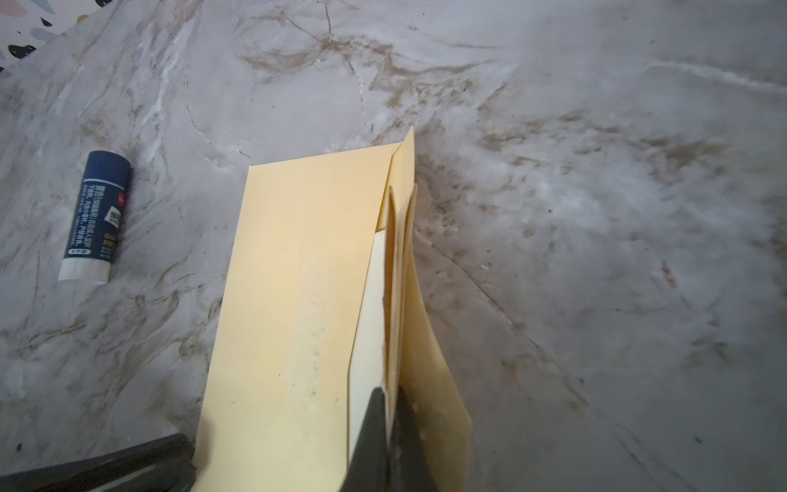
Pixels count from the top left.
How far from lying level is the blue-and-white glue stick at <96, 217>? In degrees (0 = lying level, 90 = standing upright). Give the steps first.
Ends: lower <81, 284>; upper <110, 152>
Axis, upper to lower (right, down, forward): x=0.09, y=0.96, z=-0.27
Up: x=-0.32, y=-0.24, z=-0.92
Result: 1°.
